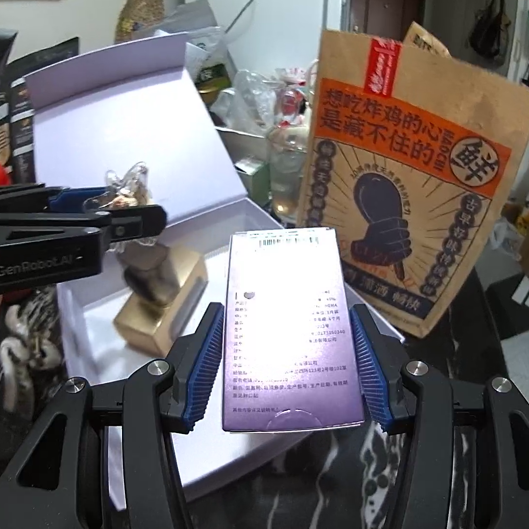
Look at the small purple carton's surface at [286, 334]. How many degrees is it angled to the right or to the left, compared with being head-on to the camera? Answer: 0 deg.
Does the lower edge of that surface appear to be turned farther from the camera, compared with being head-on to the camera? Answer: No.
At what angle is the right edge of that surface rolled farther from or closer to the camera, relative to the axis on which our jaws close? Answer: 0 deg.
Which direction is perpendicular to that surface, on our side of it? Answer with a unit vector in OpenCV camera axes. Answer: x=-0.06, y=-0.57, z=-0.82
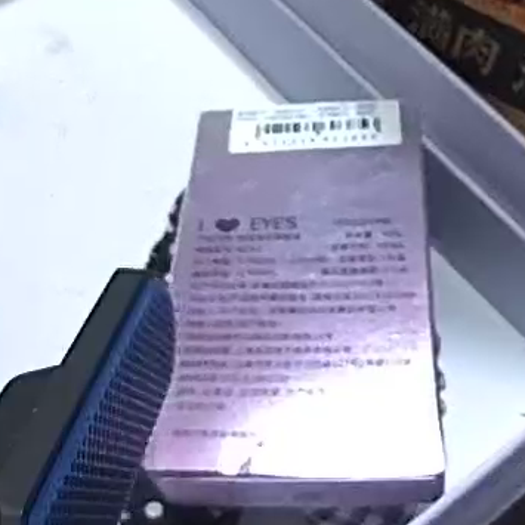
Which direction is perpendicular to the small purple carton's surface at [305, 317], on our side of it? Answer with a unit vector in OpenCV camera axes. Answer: x=-0.14, y=-0.57, z=-0.81
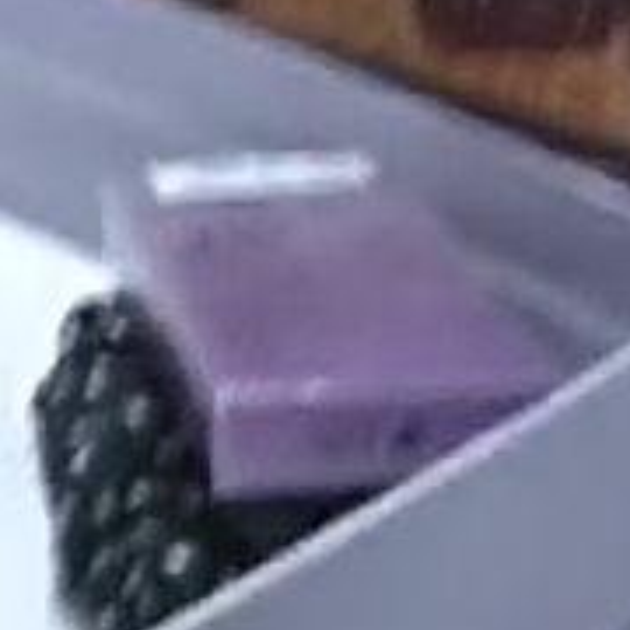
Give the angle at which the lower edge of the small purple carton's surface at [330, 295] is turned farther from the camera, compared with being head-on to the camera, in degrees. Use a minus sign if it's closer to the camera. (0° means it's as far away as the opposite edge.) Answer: -66
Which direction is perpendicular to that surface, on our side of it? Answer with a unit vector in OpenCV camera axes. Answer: x=0.01, y=-0.91, z=-0.41
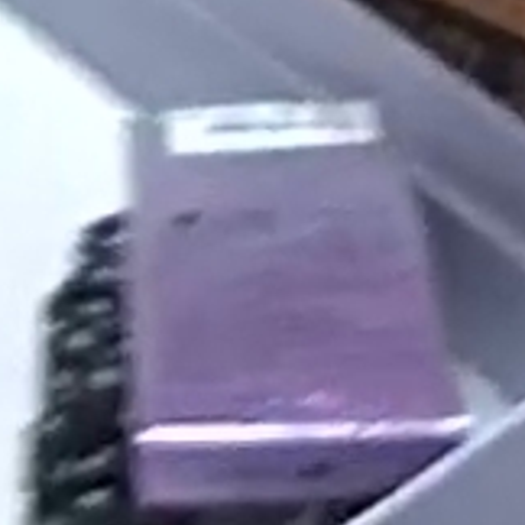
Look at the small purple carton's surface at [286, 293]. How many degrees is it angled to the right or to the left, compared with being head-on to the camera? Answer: Right by 2 deg.
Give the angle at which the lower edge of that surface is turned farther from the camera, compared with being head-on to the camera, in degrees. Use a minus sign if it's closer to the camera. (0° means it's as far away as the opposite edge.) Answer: -50
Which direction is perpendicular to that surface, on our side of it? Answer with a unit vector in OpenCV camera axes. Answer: x=0.01, y=-0.78, z=-0.63
